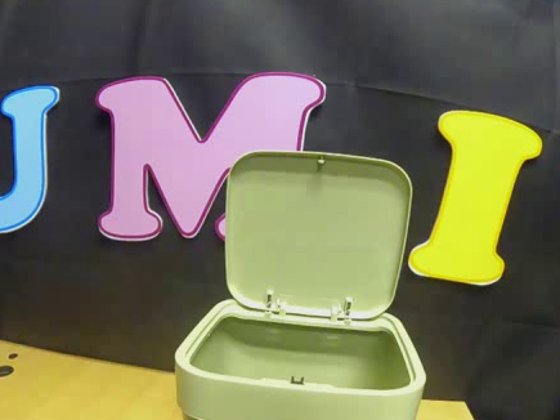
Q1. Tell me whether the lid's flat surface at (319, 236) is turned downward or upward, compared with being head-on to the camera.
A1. Down.

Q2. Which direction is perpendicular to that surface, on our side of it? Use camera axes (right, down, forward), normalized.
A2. (-0.14, 0.19, -0.97)

